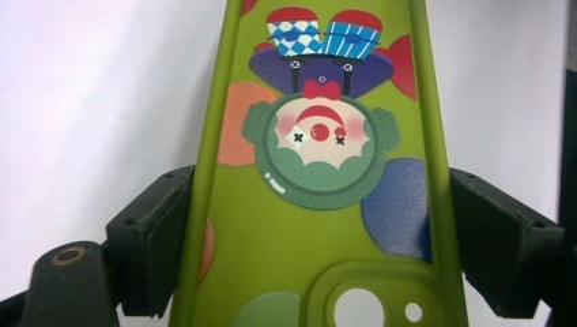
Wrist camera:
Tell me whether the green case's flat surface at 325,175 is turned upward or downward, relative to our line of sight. Up
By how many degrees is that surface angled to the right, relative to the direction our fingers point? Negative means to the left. -2
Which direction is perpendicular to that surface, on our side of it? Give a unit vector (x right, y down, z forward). (-0.02, -0.29, -0.96)
